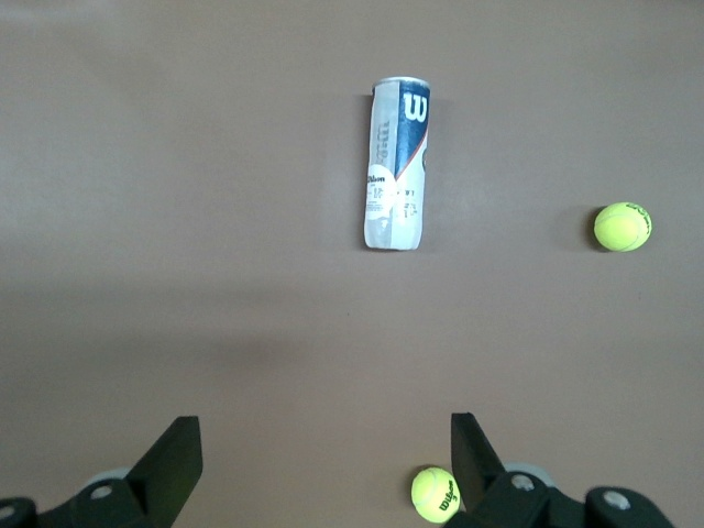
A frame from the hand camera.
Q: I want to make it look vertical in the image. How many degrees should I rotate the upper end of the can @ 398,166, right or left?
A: turn it left by 2°
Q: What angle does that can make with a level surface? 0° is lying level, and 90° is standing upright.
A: 1°
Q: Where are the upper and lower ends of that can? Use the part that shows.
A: 402,77 and 394,249
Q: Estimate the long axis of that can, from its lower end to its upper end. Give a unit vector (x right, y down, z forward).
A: x=0.04, y=-1.00, z=-0.07
